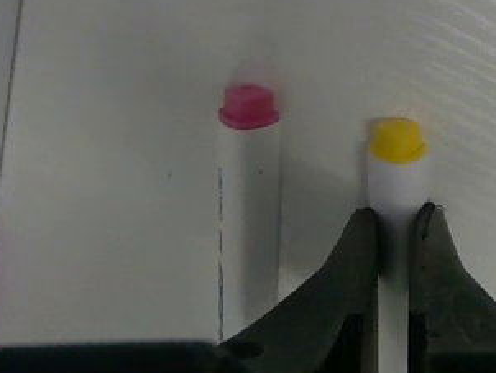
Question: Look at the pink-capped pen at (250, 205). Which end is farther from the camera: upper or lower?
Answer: lower

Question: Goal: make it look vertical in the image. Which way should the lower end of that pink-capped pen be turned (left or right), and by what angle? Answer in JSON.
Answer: {"turn": "left", "degrees": 1}

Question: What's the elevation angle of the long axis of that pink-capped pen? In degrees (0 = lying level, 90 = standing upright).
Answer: 2 deg

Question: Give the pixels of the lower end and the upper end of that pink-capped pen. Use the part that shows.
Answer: (253, 332) and (249, 82)

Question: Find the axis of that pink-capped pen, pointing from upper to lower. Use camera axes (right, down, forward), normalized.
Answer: (0.02, 0.92, 0.40)

